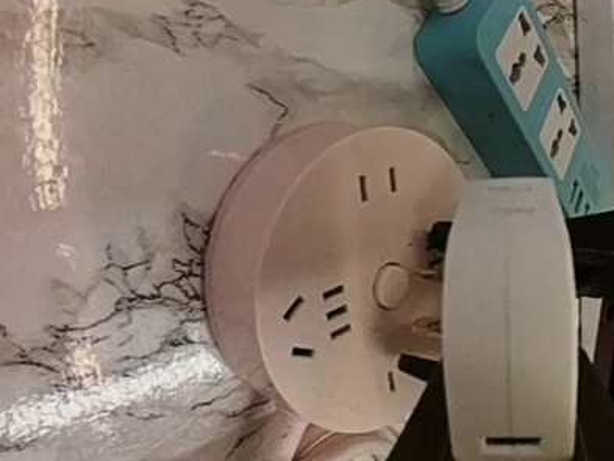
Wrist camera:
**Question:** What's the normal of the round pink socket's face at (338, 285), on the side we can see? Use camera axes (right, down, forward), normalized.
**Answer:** (0.59, 0.15, -0.79)

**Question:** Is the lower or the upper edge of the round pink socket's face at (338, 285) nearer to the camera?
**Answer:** upper

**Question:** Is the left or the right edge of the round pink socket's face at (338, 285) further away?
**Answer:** right

